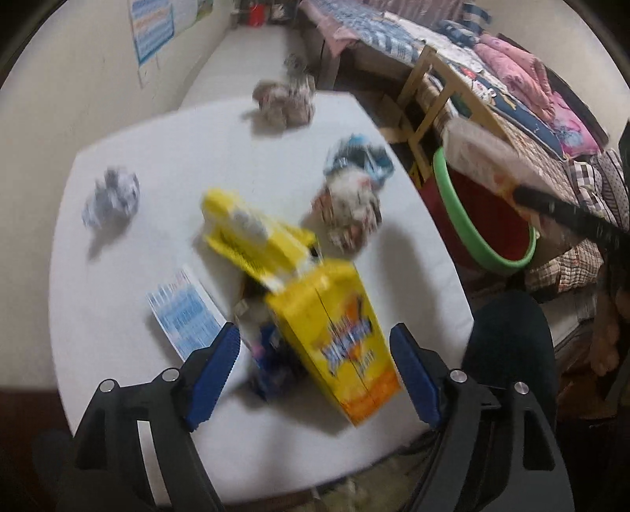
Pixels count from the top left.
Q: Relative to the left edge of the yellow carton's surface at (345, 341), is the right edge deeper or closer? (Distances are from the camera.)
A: Deeper
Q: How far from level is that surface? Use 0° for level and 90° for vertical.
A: 25 deg
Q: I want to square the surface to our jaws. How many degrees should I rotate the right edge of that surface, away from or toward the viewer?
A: Turn it 27 deg toward the viewer
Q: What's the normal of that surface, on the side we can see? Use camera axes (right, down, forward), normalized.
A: [0.46, -0.05, -0.88]
